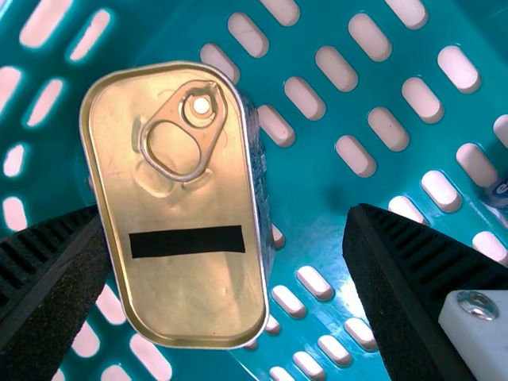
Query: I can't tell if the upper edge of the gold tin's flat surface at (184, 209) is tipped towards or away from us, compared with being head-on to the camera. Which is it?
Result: towards
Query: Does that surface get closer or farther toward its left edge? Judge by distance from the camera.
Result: farther
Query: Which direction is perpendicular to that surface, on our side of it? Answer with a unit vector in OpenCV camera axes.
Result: [-0.11, 0.18, -0.98]
